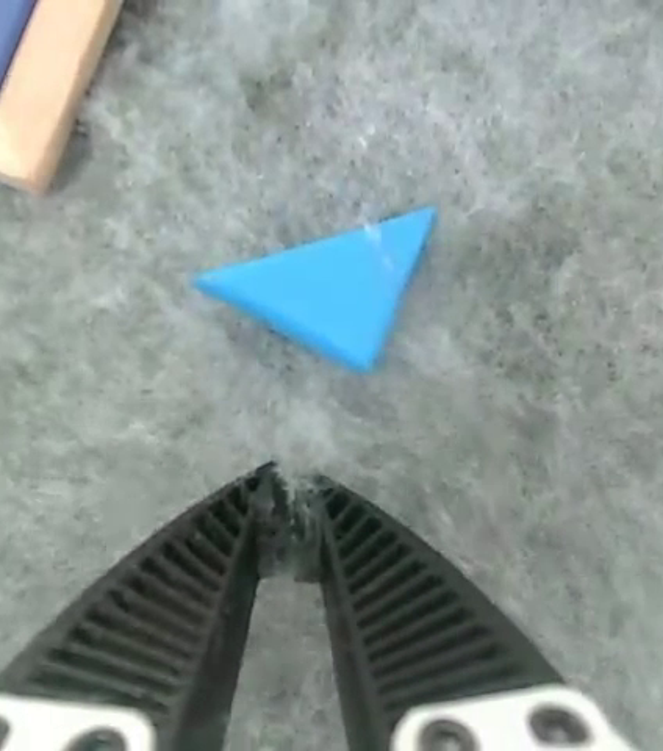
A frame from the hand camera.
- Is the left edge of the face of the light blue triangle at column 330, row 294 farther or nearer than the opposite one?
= nearer
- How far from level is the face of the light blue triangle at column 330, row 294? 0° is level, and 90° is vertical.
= 5 deg
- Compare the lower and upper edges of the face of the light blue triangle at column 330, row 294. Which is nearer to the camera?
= lower
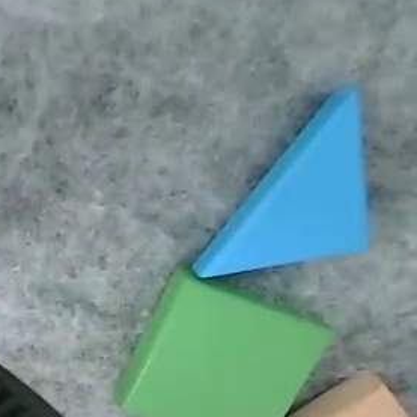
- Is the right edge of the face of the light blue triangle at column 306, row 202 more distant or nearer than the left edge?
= more distant
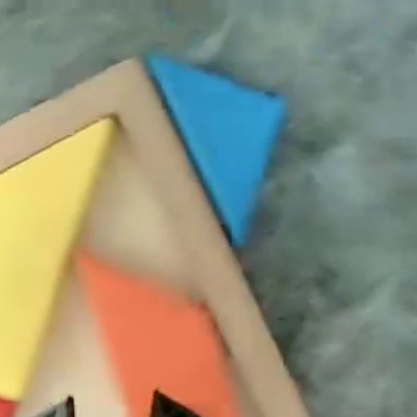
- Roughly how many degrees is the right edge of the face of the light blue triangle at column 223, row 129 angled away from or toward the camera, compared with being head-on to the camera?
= toward by 4 deg
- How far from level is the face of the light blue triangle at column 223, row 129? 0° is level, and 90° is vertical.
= 8 deg
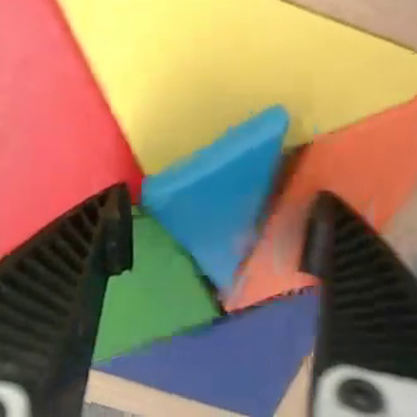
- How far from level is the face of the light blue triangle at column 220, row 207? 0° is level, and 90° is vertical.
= 8 deg
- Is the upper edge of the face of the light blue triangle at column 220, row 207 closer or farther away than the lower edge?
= closer
